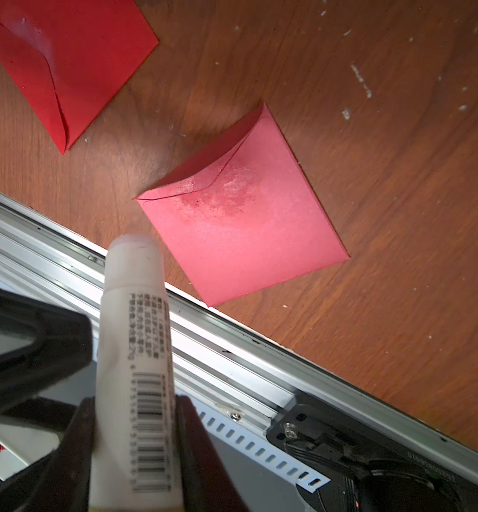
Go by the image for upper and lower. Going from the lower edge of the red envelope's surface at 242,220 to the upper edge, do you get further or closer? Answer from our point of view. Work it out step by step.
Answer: Normal (right, down, forward): x=-0.14, y=0.48, z=-0.87
Result: Closer
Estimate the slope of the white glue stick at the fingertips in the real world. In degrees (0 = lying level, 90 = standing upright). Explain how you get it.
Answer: Ends: upper 134,235; lower 135,511
Axis, lower to upper (right, down, forward): x=-0.19, y=-0.84, z=0.51
Up: x=-0.14, y=0.48, z=-0.87
Result: 55°
